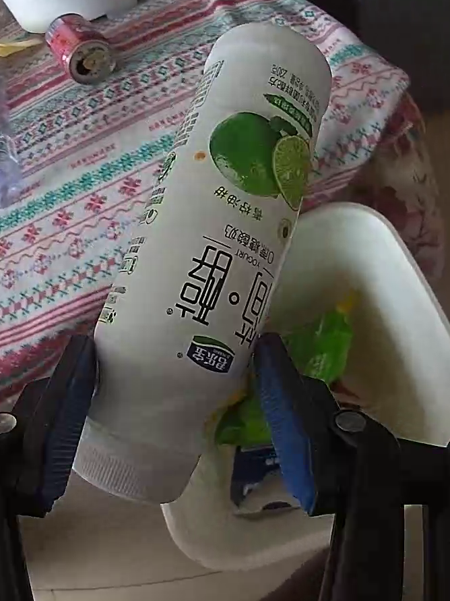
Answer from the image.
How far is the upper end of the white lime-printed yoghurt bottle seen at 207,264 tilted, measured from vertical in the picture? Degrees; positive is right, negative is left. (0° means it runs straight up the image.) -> 18
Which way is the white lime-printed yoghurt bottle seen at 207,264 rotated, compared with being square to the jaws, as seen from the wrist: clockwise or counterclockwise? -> clockwise
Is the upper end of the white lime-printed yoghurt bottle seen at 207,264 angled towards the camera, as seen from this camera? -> no
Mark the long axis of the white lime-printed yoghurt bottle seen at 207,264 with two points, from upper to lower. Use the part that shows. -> 280,25 and 125,500
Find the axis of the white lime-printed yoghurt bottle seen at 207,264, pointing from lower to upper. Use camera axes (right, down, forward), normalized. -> [0.29, -0.94, 0.16]
